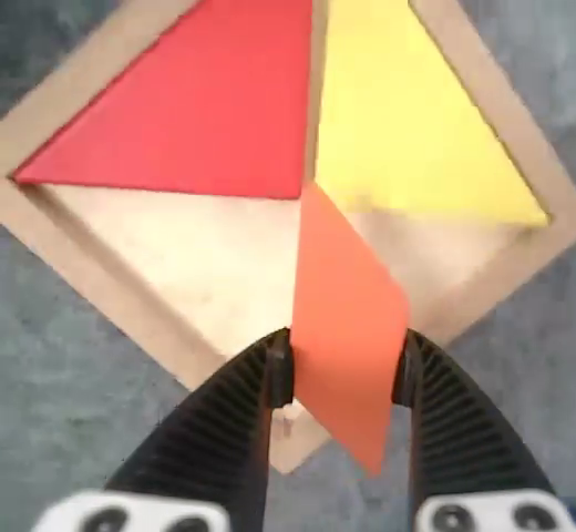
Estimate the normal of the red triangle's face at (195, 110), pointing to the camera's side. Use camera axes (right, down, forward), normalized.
[0.01, 0.24, -0.97]
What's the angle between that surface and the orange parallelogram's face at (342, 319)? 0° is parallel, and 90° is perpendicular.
9°.
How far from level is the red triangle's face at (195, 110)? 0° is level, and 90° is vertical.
2°.
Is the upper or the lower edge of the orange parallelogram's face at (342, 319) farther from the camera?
The lower edge.
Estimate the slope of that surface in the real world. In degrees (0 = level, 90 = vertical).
10°.
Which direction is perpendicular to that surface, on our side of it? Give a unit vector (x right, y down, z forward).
[-0.13, 0.31, -0.94]
